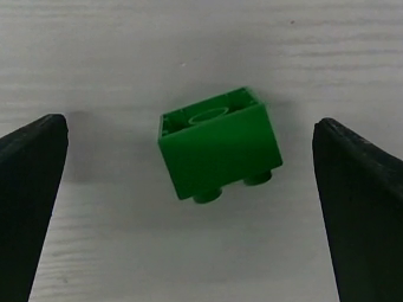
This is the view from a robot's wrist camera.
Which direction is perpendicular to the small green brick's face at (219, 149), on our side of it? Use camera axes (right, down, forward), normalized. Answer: x=0.05, y=0.25, z=-0.97
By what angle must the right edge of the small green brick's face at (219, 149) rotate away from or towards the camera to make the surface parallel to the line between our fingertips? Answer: Turn it towards the camera by 3 deg.
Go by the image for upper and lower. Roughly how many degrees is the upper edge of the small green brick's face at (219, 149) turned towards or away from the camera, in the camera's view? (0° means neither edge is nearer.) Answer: Towards by 14 deg.
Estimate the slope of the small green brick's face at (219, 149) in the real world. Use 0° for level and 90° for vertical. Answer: 3 deg.
